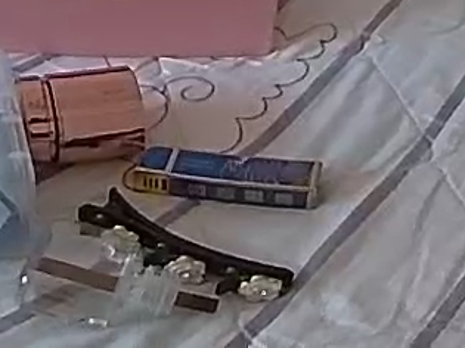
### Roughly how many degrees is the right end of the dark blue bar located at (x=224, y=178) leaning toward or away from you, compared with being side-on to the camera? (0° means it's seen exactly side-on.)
Toward me by 6°.

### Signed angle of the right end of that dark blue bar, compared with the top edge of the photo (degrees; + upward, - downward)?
-7

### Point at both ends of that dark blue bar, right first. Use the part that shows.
(x=319, y=187) and (x=129, y=164)

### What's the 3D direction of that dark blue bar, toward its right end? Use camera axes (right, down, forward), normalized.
[0.98, 0.16, -0.09]

